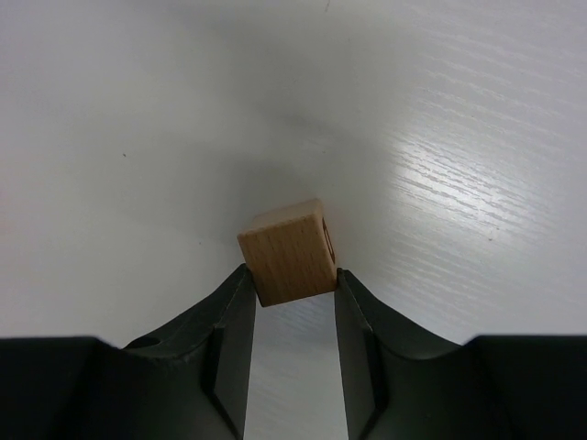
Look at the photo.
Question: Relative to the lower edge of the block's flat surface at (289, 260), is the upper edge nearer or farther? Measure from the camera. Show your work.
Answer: Normal (right, down, forward): x=-0.11, y=0.26, z=-0.96
Result: Nearer.

